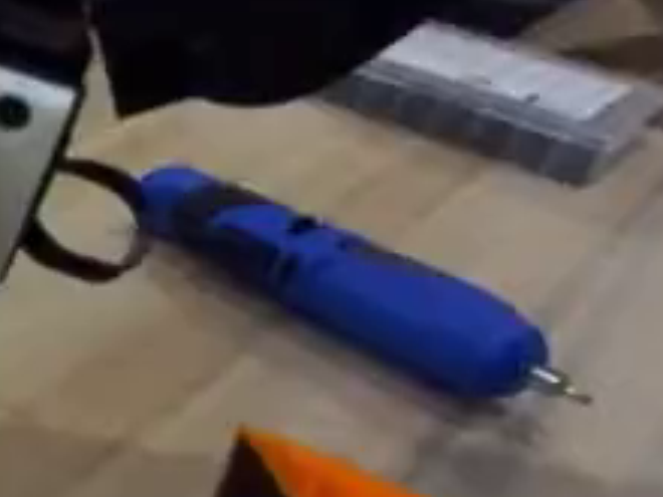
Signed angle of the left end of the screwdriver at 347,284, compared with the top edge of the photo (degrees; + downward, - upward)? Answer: -27
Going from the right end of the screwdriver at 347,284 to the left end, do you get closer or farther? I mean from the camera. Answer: Farther.
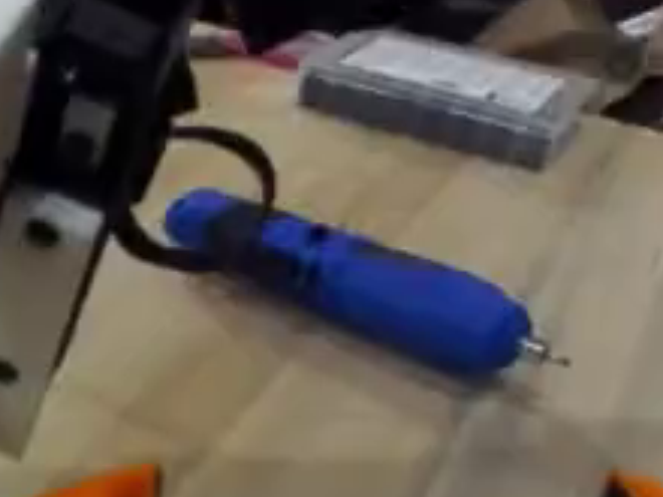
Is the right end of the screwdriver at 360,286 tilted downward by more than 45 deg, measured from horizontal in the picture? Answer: No.
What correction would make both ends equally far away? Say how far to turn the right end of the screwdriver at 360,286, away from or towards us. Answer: Turn it 21 deg away from us.
